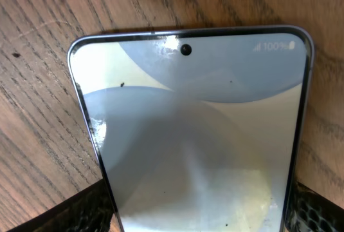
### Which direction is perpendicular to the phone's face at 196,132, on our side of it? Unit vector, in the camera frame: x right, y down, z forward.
(-0.16, 0.41, -0.90)

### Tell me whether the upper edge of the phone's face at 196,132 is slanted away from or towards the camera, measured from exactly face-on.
towards the camera

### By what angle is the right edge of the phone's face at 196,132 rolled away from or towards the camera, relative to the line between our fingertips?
towards the camera by 2 degrees

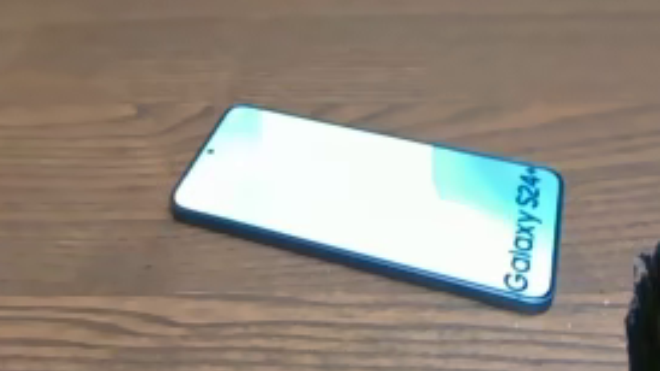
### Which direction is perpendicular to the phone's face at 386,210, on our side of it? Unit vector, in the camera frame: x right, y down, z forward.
(0.01, -0.72, -0.70)

